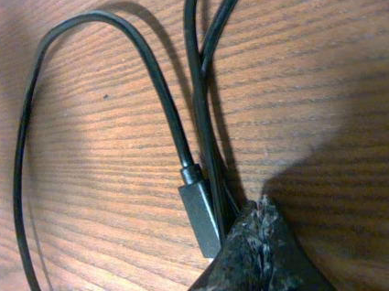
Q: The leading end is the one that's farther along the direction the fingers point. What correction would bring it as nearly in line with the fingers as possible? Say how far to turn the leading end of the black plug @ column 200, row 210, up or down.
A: turn it 60 deg down
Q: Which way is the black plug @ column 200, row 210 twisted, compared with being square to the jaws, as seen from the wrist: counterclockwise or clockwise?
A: counterclockwise
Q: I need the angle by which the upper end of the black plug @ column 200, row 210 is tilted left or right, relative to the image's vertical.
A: 15 deg left
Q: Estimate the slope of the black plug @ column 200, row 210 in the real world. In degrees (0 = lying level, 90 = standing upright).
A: 1 deg
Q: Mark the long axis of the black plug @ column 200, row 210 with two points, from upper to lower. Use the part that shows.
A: column 188, row 166 and column 212, row 257
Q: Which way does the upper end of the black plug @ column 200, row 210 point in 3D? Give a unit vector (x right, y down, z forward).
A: (-0.26, -0.96, 0.09)
